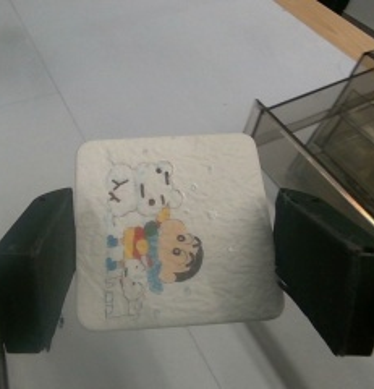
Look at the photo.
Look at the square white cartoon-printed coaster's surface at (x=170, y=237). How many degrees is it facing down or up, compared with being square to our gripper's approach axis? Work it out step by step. Normal (right, down, forward): x=0.11, y=-0.32, z=-0.94
Fingers: x=-0.12, y=-0.31, z=0.94
Result: 37 degrees up
